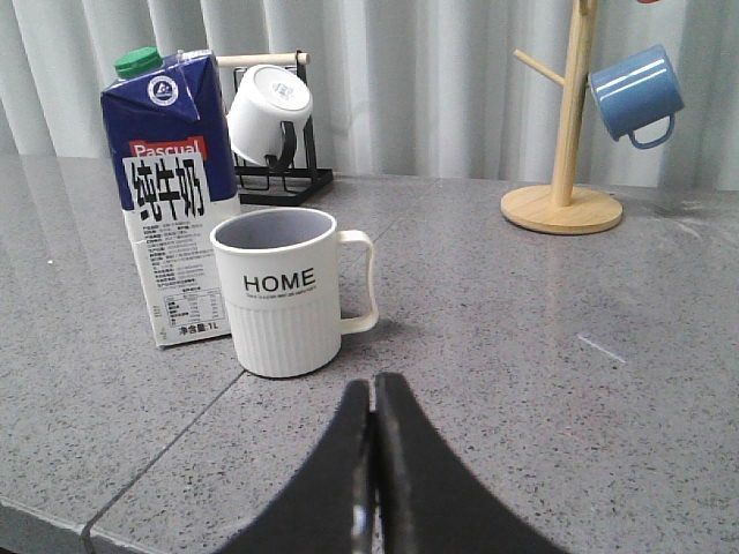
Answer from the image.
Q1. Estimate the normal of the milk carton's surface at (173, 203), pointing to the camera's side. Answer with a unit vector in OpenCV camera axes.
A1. (0.25, 0.40, -0.88)

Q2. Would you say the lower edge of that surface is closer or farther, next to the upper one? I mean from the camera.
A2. farther

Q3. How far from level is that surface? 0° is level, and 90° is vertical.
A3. 89 degrees

